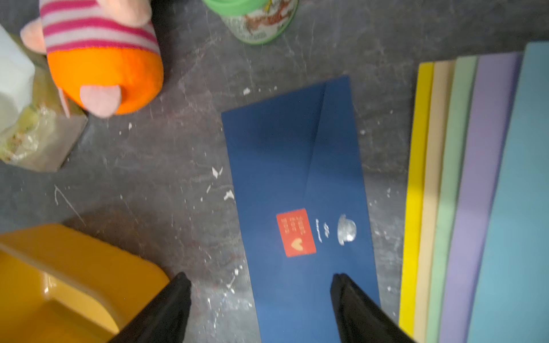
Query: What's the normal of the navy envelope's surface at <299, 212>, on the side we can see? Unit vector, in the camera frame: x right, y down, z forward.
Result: [-0.23, 0.11, -0.97]
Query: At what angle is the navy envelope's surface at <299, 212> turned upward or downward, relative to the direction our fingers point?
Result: 20° upward.
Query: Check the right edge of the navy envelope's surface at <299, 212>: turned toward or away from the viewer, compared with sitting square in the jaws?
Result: Toward the viewer.
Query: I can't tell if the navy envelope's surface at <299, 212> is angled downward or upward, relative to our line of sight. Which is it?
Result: Downward.
